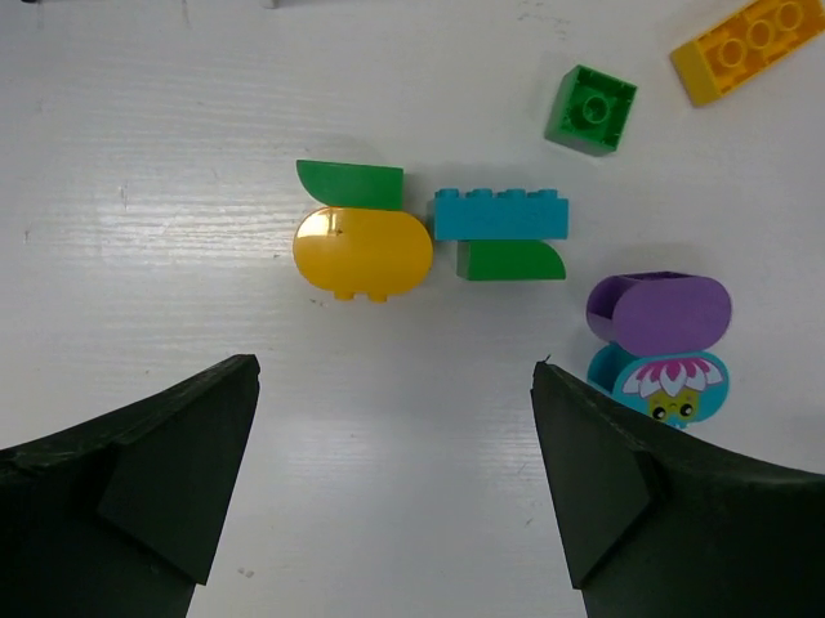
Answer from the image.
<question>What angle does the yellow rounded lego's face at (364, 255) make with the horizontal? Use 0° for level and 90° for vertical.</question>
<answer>1 degree.</answer>
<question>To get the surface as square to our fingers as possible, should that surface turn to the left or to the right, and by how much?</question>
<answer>Turn it 8 degrees to the left.</answer>
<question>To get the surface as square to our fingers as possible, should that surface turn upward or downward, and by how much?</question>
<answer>Turn it 41 degrees downward.</answer>
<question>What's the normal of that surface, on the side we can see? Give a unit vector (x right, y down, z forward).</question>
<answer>[0.10, 0.15, -0.98]</answer>
